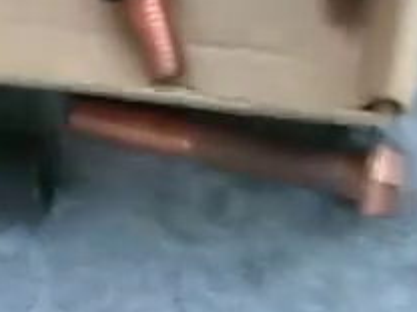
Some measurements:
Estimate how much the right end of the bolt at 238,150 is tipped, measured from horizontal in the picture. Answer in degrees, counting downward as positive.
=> 13
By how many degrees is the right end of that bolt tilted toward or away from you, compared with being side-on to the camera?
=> toward me by 9°
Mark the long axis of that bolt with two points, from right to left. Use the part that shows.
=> 403,188 and 70,111
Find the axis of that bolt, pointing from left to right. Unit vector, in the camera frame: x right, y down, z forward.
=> x=0.96, y=0.21, z=-0.19
